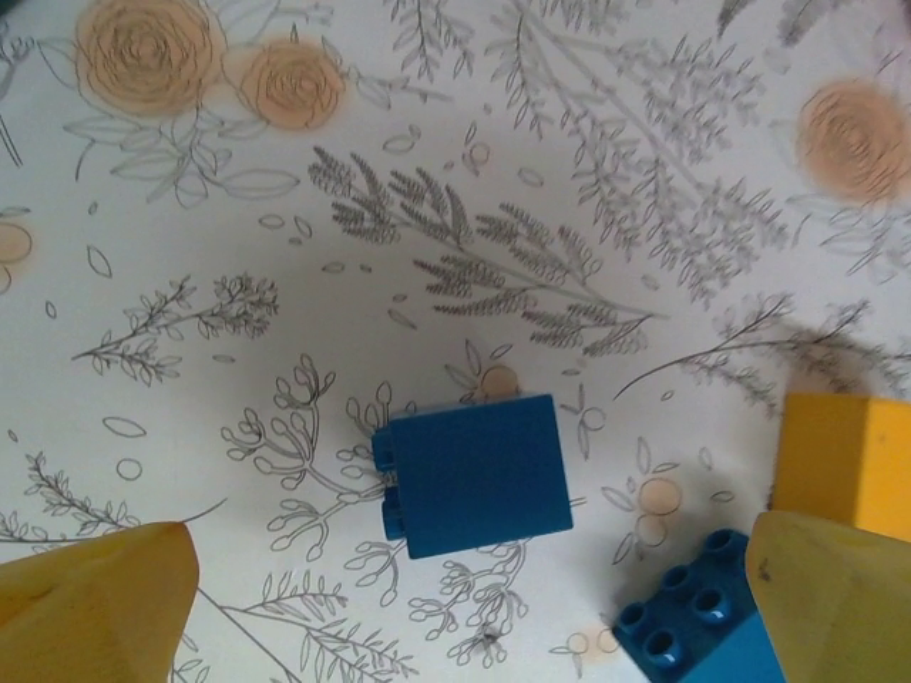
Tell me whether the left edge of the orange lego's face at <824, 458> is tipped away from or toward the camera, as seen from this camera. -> away
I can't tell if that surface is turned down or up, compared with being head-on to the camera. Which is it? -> up
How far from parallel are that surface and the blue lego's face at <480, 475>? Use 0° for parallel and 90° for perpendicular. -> 87°
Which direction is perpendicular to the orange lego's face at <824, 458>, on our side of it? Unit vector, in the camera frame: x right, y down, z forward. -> (-0.98, -0.19, -0.08)
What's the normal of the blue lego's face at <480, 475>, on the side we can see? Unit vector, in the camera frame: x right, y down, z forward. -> (0.05, -0.09, -0.99)
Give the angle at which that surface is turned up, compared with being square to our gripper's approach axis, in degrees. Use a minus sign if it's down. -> 31
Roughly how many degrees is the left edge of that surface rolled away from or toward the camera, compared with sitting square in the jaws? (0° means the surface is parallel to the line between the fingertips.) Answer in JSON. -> {"direction": "toward", "degrees": 4}
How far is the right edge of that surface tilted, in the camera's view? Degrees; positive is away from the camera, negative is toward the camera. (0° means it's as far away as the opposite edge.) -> 6
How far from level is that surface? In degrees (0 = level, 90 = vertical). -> 3°
